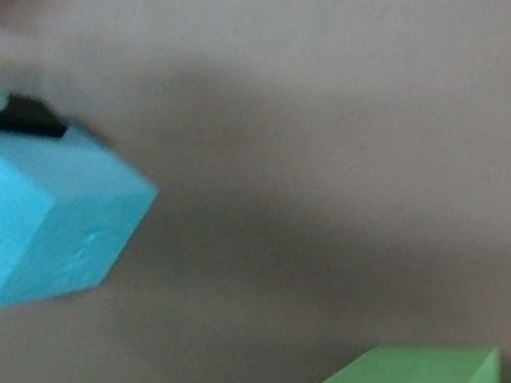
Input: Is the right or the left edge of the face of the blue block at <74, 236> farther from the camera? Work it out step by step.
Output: Normal (right, down, forward): [0.77, 0.51, -0.38]
Result: The right edge
